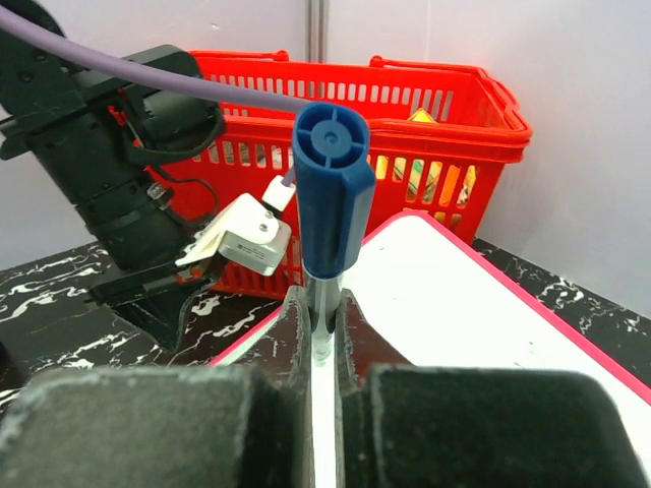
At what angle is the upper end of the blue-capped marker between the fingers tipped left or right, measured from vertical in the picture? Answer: Right by 5 deg
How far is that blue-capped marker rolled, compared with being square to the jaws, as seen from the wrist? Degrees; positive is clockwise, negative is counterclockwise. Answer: 3
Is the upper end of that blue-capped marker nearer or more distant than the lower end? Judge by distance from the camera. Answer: Nearer
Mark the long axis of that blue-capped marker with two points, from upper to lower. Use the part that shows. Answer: (341,104) and (317,358)
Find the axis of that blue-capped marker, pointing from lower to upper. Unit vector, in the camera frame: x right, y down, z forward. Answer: [0.04, -0.49, -0.87]
